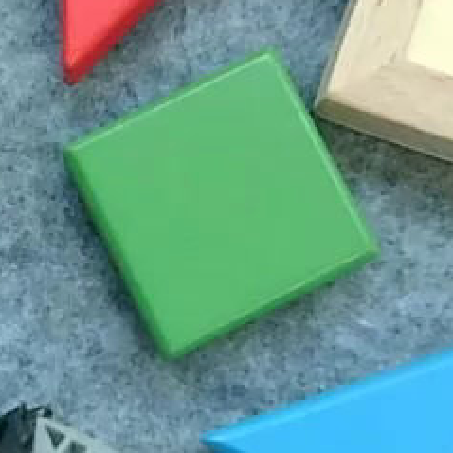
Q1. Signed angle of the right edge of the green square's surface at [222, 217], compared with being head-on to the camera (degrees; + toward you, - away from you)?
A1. -8

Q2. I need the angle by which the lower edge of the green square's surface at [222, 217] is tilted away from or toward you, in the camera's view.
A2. 10 deg toward me

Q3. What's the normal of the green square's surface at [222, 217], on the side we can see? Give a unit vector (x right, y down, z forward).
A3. x=0.13, y=-0.16, z=-0.98

